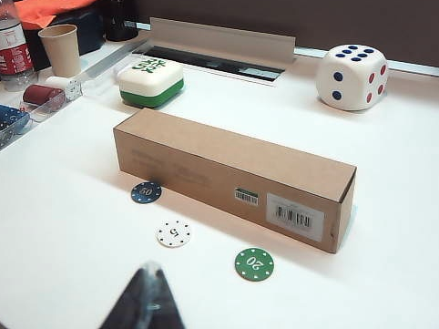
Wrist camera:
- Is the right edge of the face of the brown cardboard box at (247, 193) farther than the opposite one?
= no
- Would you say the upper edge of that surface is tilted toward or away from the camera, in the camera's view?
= toward
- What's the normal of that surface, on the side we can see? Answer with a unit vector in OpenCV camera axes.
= [-0.50, 0.50, -0.71]
